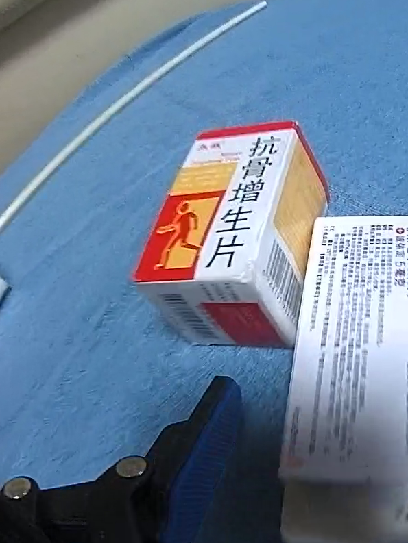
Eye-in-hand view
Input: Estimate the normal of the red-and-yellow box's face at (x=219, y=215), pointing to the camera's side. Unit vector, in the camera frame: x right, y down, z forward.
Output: [-0.42, -0.58, -0.70]
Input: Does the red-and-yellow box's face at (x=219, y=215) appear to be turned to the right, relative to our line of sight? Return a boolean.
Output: false
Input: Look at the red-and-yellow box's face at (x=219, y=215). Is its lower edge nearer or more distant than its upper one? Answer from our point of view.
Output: nearer
